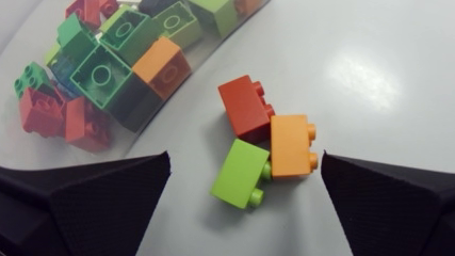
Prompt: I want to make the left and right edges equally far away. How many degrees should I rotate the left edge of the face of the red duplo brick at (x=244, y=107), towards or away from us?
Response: Turn it 7° towards us

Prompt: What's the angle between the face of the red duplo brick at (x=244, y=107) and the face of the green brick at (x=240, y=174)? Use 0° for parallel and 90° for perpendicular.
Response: 0°

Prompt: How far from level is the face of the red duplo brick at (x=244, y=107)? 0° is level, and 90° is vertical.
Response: 1°

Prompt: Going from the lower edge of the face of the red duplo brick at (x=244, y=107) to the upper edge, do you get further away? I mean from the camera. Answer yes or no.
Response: Yes

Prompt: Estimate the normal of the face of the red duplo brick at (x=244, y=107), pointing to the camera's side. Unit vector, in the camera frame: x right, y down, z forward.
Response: (-0.19, -0.29, -0.94)

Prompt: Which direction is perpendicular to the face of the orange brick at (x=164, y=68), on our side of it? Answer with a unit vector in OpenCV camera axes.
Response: (0.76, 0.60, -0.25)

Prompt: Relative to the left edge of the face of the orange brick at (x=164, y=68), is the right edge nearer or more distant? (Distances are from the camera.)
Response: More distant

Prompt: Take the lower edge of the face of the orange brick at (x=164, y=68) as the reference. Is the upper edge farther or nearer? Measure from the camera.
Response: Nearer

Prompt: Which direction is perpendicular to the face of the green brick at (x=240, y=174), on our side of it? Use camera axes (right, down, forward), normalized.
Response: (-0.18, -0.29, -0.94)

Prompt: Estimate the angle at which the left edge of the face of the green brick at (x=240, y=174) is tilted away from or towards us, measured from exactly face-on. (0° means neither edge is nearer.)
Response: 8° away from us

